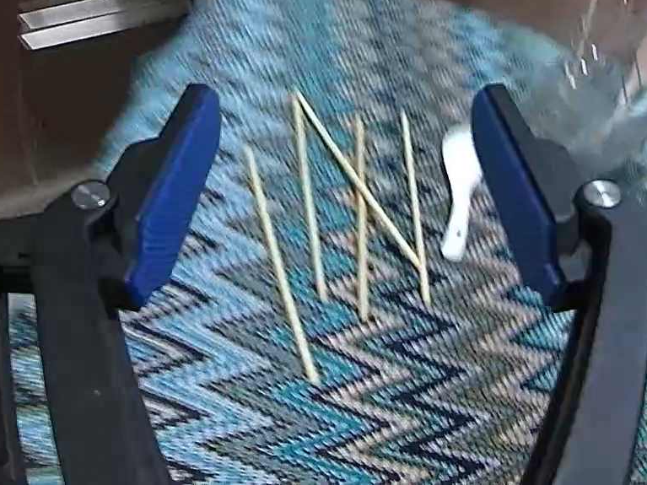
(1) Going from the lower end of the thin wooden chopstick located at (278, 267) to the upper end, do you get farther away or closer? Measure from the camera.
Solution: Farther away.
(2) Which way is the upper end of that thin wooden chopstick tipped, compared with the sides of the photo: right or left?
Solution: Left.
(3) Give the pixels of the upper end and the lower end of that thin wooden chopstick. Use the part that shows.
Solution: (246, 145) and (315, 384)
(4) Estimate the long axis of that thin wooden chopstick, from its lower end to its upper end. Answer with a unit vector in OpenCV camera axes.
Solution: [-0.28, -0.88, 0.39]
